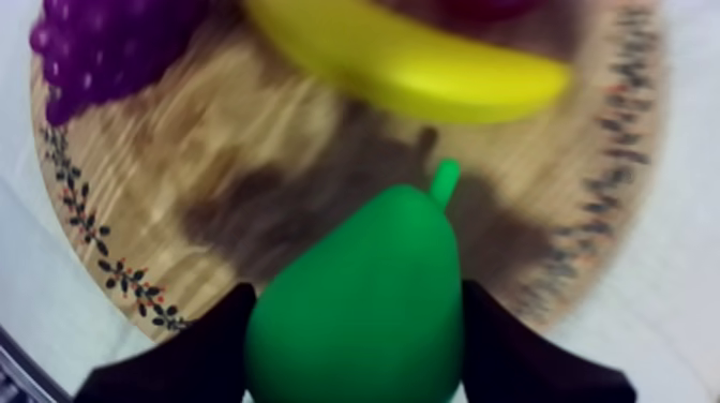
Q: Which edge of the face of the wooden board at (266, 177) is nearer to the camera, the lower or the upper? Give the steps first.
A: Normal (right, down, forward): [-0.07, 0.21, -0.97]
Result: Upper.
